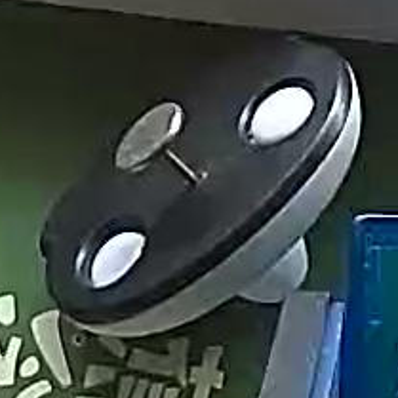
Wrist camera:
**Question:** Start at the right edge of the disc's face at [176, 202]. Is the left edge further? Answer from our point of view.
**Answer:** Yes

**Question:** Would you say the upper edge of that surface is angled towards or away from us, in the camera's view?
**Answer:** Away from us

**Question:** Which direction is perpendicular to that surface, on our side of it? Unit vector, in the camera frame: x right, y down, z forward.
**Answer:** (-0.59, -0.57, -0.58)

